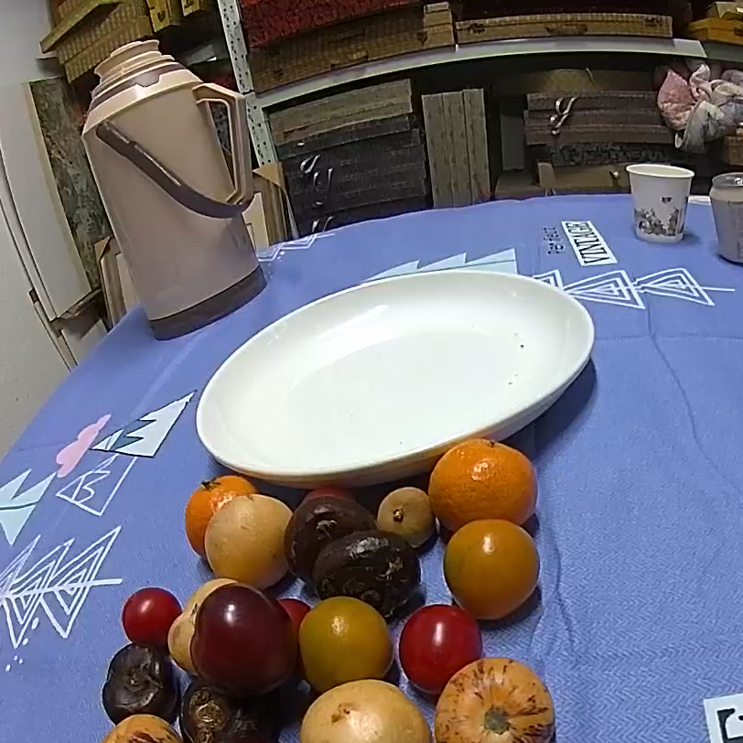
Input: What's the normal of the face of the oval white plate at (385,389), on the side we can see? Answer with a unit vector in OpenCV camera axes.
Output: (-0.26, -0.85, -0.47)
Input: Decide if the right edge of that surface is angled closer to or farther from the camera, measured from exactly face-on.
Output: closer
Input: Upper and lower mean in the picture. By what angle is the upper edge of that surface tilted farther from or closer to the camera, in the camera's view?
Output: farther by 59 deg
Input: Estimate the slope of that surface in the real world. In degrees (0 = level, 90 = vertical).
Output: 1 deg
